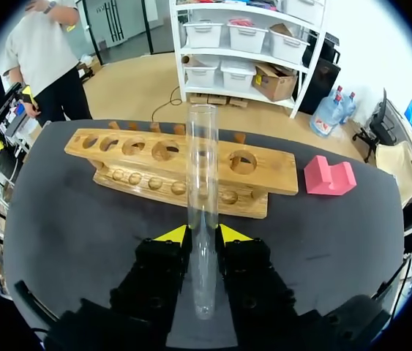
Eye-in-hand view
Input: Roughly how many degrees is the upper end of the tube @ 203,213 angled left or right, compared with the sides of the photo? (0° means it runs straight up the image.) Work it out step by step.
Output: Ends: upper 203,104; lower 205,319
Result: 0 degrees
